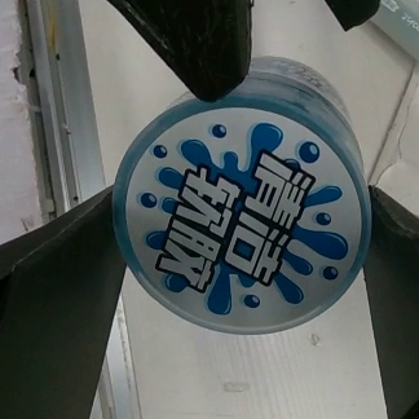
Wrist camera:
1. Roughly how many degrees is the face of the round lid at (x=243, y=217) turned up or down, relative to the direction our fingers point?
33° up
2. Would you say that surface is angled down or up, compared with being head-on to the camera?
down
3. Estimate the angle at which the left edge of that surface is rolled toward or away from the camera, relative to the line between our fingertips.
5° away from the camera
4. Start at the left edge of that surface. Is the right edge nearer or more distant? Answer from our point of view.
nearer
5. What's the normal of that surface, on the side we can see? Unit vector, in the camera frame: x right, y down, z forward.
x=-0.19, y=0.43, z=-0.88
